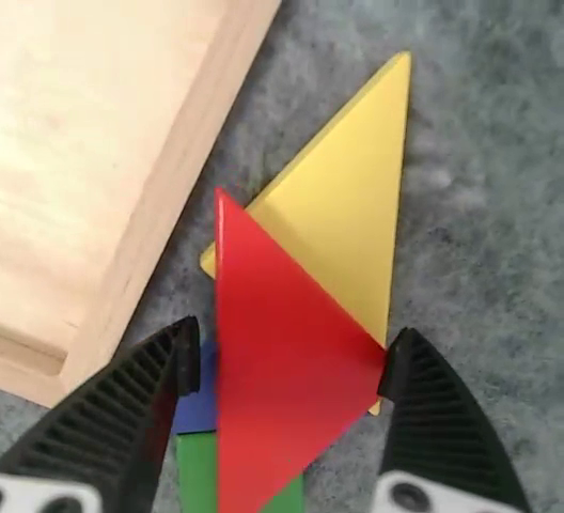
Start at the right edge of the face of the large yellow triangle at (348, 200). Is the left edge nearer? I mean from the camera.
Yes
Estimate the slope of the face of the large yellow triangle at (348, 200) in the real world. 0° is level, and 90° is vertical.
1 deg
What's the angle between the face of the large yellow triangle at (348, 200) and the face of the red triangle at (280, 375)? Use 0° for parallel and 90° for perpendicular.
3 deg
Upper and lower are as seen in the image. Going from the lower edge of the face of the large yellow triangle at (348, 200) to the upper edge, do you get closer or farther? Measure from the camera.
Closer
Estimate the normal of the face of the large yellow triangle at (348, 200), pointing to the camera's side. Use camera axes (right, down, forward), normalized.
(0.17, 0.28, -0.94)
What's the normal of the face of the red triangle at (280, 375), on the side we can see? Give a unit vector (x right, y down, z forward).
(0.18, 0.32, -0.93)
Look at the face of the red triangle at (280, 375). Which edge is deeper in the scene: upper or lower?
The lower edge
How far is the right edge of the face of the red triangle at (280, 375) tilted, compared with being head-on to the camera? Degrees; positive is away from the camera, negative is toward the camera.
12
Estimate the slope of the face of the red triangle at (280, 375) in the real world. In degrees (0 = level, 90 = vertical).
3 deg
